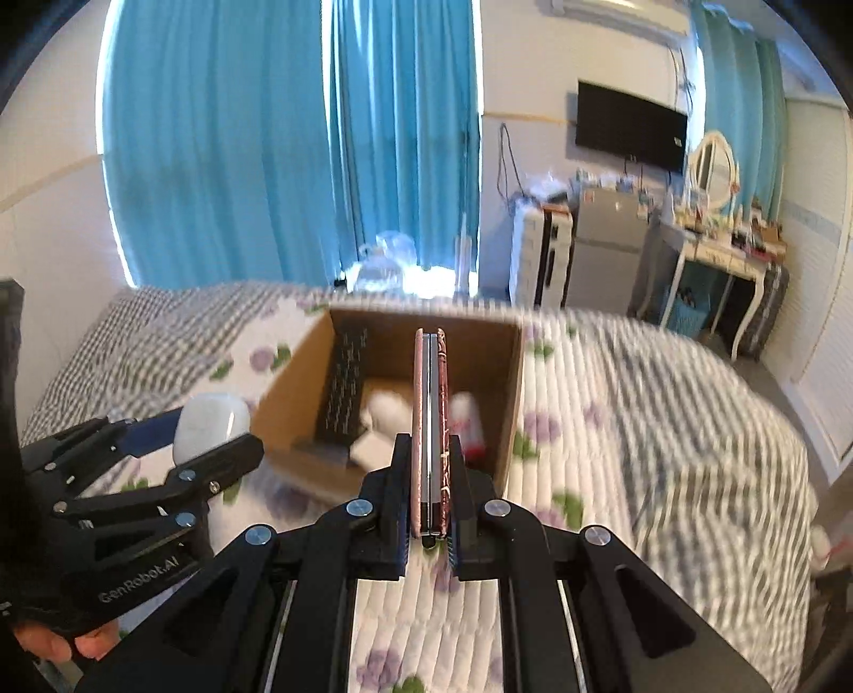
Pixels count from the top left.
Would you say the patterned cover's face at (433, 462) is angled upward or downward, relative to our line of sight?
Up.

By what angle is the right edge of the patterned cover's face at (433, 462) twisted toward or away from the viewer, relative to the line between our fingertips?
0°.

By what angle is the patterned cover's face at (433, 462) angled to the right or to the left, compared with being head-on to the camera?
1° right.

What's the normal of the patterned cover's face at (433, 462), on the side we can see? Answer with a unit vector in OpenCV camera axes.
[0.00, -0.57, -0.82]

